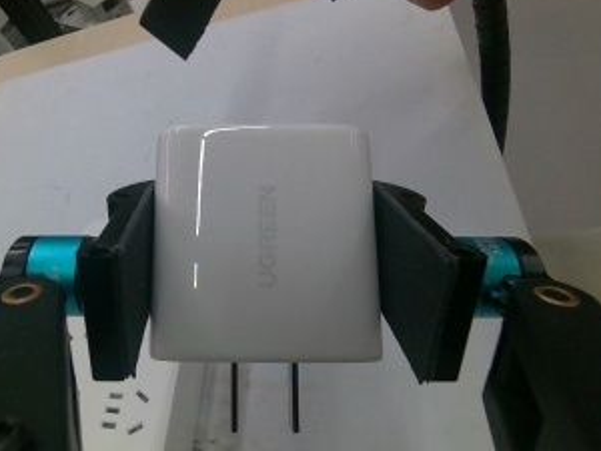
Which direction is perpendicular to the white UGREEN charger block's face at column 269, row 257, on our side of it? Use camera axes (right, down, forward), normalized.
x=0.14, y=-0.09, z=-0.99

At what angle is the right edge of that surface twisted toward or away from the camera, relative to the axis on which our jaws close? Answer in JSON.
{"direction": "toward", "degrees": 2}

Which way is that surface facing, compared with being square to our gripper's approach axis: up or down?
Up

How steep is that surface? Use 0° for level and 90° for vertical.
35 deg

